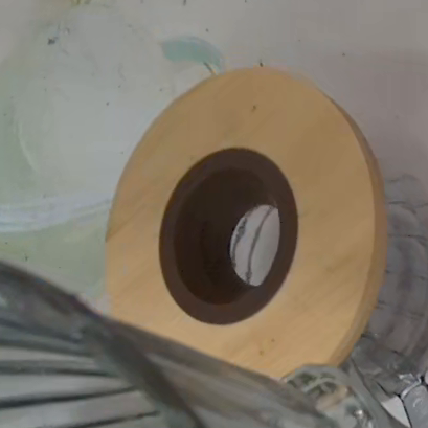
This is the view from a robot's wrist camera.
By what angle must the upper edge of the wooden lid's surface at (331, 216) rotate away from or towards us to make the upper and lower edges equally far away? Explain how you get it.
Normal (right, down, forward): x=-0.60, y=-0.18, z=-0.78
Result: Turn it 12° towards us
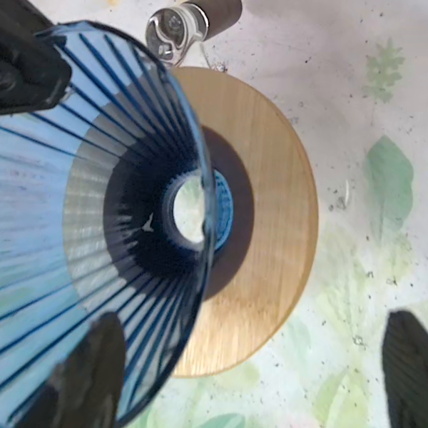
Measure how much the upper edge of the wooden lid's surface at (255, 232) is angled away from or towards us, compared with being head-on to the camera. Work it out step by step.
Normal (right, down, forward): x=-0.39, y=0.05, z=-0.92
Result: 5° towards us
